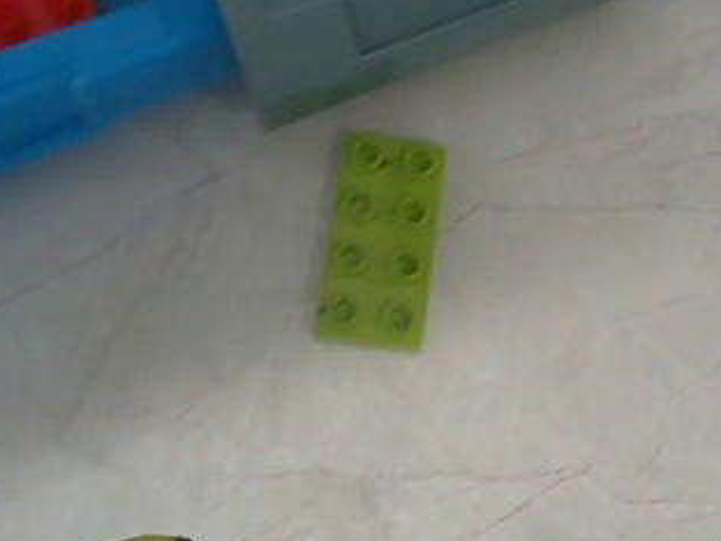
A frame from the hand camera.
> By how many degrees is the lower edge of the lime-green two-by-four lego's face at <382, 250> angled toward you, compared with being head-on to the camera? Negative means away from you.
13
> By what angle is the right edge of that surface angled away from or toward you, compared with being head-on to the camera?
toward by 2°
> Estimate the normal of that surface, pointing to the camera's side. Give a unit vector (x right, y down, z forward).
x=-0.05, y=-0.20, z=-0.98
